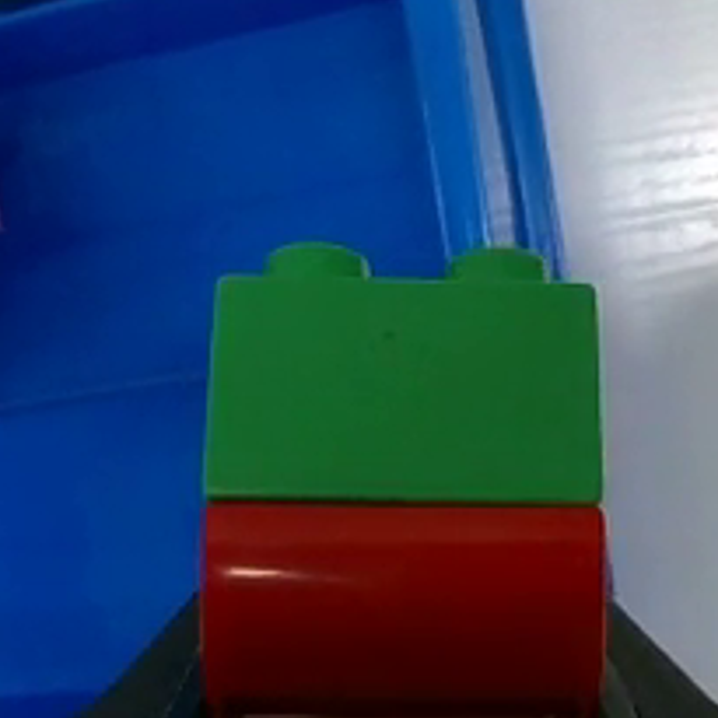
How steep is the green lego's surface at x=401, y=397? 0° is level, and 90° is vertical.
30°
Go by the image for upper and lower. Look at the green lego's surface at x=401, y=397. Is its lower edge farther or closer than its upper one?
closer
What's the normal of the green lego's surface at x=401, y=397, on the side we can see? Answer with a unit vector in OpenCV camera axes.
x=-0.01, y=-0.34, z=-0.94
